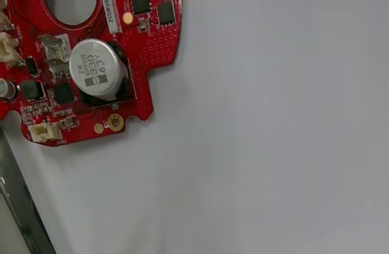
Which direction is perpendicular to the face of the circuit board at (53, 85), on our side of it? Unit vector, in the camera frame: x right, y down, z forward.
(-0.02, -0.05, -1.00)

